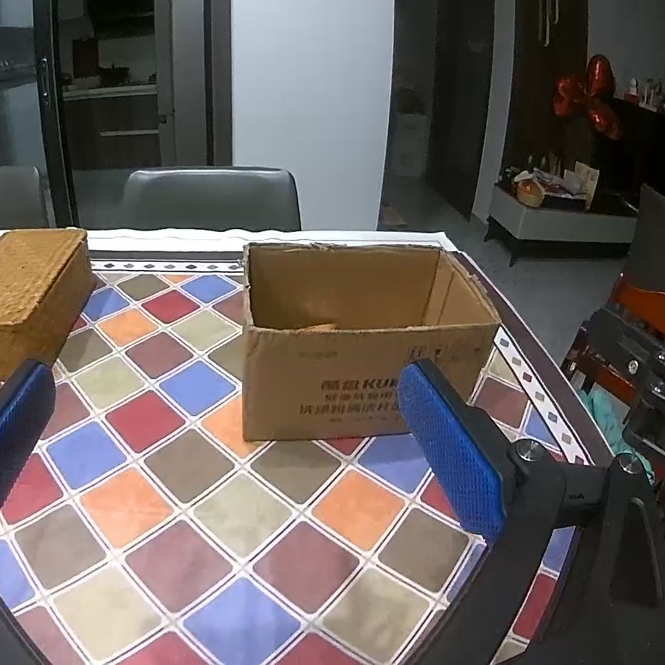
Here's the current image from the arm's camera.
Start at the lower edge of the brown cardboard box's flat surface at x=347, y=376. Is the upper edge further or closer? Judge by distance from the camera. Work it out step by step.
Normal (right, down, forward): x=0.15, y=0.65, z=-0.75
Result: Closer
